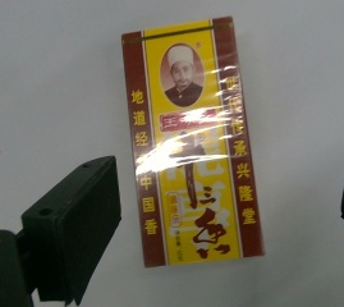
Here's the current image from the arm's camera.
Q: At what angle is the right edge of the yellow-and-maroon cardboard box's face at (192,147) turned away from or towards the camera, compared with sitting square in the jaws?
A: 4 degrees towards the camera.
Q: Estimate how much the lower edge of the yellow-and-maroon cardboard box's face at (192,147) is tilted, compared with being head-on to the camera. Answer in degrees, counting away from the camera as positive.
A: -6
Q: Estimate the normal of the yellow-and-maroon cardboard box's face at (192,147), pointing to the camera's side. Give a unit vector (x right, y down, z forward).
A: [-0.18, -0.09, -0.98]
